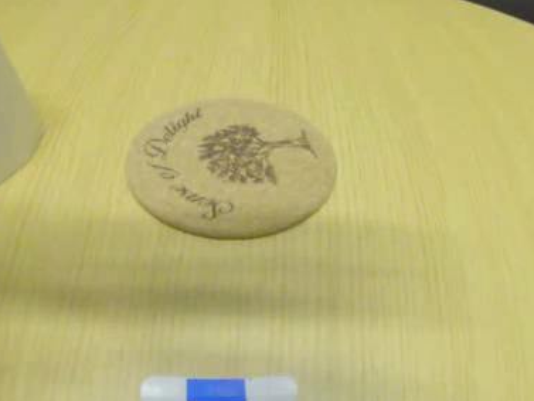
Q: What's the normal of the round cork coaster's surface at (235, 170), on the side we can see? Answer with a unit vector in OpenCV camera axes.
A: [0.10, -0.61, -0.79]
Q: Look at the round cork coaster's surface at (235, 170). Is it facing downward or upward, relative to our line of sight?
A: Up.
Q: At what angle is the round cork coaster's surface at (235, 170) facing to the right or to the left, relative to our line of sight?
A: 3° right.
